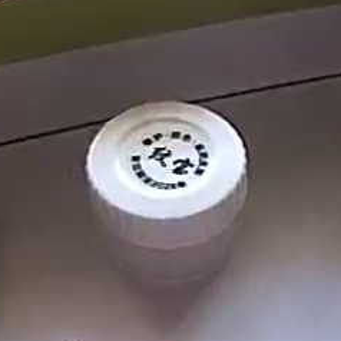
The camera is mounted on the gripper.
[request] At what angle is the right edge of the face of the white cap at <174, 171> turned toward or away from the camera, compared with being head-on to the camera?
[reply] 1 degree toward
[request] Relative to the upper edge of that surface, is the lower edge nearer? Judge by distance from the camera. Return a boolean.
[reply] true
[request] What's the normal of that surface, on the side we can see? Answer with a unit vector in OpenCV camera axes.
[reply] x=-0.02, y=-0.65, z=-0.76
